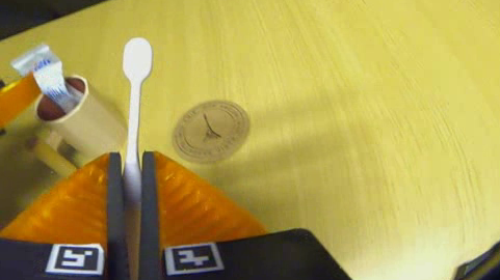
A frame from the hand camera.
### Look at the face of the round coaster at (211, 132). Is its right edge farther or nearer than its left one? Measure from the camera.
nearer

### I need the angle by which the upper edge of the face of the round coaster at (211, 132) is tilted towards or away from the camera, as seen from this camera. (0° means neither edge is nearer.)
away from the camera by 28°

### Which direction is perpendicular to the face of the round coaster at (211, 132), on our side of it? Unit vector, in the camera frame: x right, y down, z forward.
x=-0.20, y=-0.41, z=-0.89

